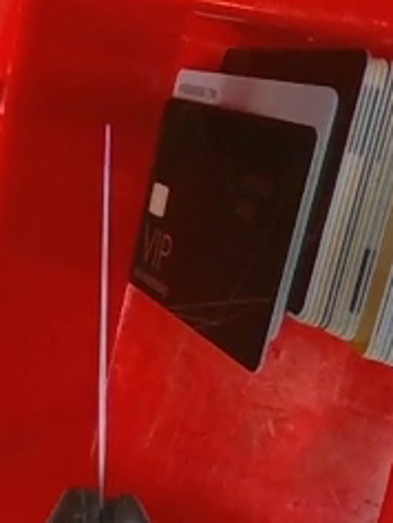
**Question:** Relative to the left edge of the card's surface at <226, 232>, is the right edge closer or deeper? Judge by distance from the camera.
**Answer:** closer

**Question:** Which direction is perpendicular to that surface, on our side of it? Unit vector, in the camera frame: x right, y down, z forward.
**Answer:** [-0.88, -0.11, -0.46]

